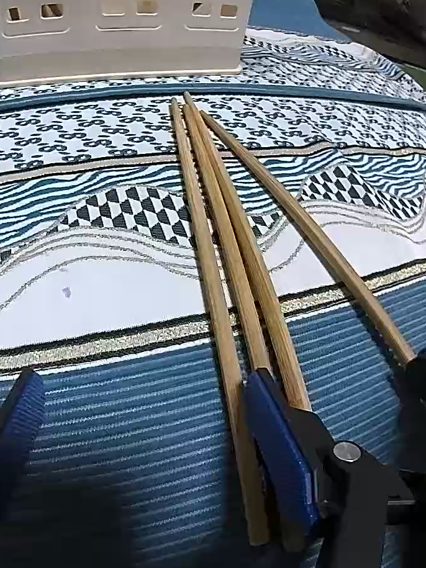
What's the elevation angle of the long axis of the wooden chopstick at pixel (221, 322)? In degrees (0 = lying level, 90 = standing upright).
0 degrees

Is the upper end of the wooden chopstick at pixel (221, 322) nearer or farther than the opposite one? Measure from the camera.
Farther

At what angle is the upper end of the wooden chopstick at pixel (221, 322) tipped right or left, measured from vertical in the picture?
Left by 11 degrees

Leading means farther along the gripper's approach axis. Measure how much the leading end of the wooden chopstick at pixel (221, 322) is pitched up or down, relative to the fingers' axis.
Up by 41 degrees

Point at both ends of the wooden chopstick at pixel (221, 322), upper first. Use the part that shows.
(168, 100) and (256, 545)

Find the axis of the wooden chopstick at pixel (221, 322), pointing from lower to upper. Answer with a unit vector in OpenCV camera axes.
x=-0.18, y=-0.84, z=0.51

